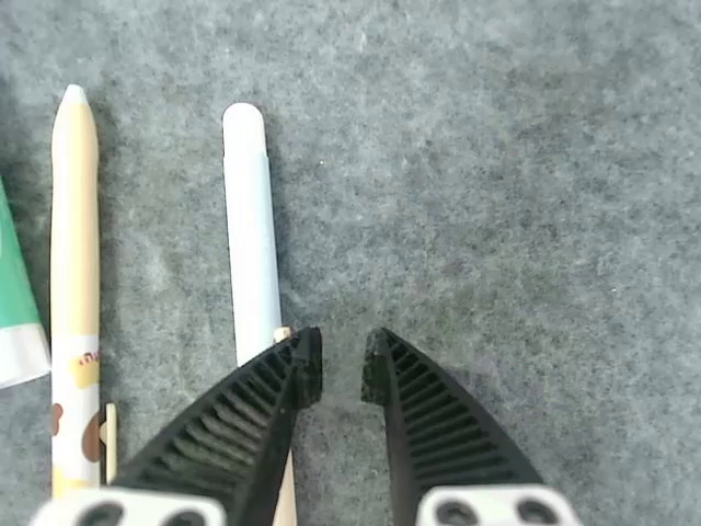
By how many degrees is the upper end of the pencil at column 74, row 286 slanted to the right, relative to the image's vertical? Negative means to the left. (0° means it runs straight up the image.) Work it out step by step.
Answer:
Ends: upper column 77, row 85; lower column 73, row 493
Result: 1
